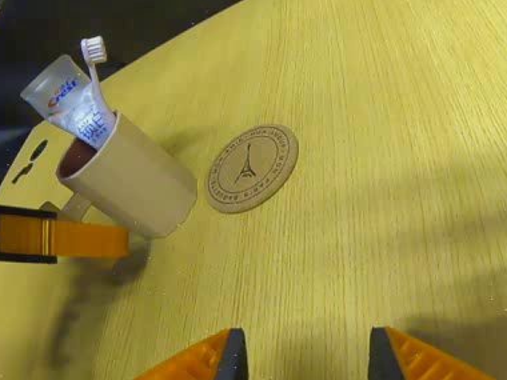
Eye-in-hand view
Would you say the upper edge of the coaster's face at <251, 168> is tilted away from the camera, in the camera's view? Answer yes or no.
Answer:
Yes
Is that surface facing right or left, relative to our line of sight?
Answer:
Left
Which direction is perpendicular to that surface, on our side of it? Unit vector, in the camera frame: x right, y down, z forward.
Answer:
(-0.58, -0.52, -0.62)
